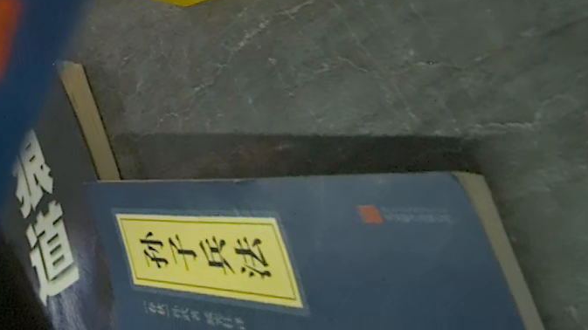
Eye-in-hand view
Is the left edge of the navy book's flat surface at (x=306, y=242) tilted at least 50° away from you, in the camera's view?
nope
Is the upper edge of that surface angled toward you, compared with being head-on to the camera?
yep
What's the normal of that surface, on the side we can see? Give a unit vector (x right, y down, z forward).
x=-0.48, y=0.13, z=-0.87
